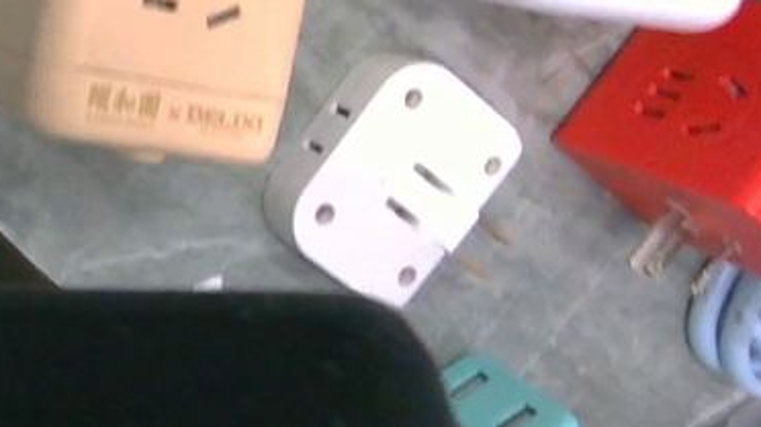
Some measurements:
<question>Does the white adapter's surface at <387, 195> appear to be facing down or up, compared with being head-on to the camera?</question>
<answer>Down</answer>
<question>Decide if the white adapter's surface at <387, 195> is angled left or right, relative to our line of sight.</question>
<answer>Right</answer>
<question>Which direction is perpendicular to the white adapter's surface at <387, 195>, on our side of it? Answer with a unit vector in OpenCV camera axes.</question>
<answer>(0.59, 0.36, -0.72)</answer>
